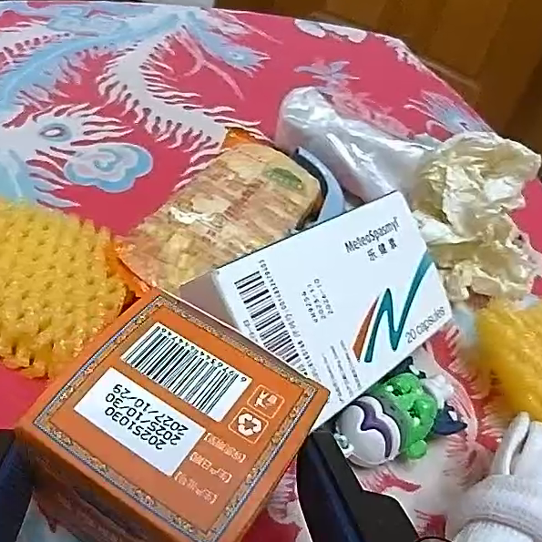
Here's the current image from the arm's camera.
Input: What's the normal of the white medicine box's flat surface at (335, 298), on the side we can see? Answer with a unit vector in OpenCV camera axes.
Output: x=0.59, y=-0.27, z=-0.76
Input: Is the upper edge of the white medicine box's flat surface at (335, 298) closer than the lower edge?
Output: no
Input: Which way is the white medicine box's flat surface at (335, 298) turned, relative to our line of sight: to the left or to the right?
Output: right
